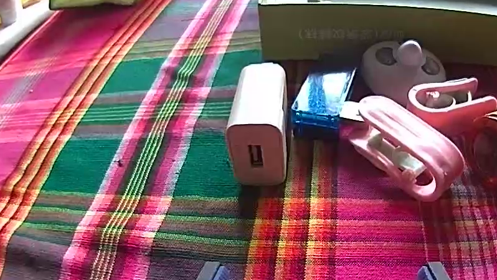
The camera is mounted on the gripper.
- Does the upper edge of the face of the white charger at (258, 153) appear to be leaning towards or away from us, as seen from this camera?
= towards
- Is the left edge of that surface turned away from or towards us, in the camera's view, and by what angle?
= 6 degrees away
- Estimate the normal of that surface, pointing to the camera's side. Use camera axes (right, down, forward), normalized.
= x=-0.10, y=0.66, z=-0.75
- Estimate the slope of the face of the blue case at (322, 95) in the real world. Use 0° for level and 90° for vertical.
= 1 degree
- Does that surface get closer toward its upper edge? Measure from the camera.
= no
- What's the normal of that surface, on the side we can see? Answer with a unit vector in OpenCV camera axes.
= x=-0.12, y=-0.73, z=-0.67
